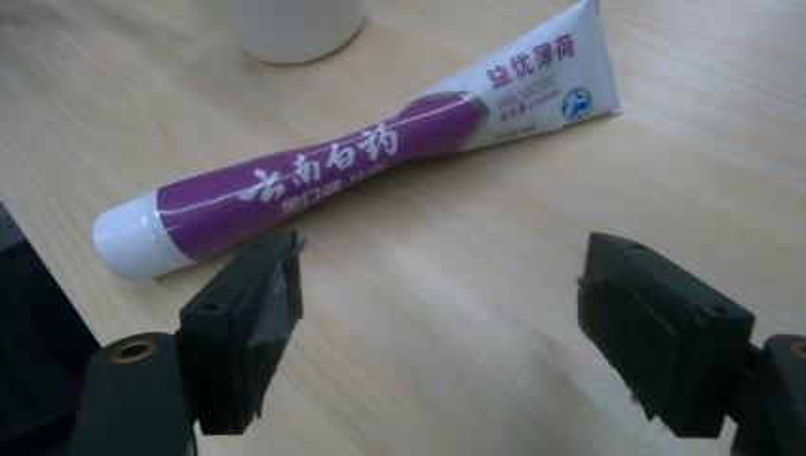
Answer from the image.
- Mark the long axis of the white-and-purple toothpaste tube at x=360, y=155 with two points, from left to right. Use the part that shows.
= x=103, y=259 and x=610, y=55
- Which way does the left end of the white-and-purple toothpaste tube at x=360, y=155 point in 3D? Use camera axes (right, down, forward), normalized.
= x=-0.92, y=0.39, z=-0.09
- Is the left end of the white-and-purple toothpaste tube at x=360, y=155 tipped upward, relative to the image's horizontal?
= No.
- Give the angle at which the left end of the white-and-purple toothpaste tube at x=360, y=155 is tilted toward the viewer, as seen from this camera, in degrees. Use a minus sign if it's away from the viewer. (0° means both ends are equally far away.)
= 6
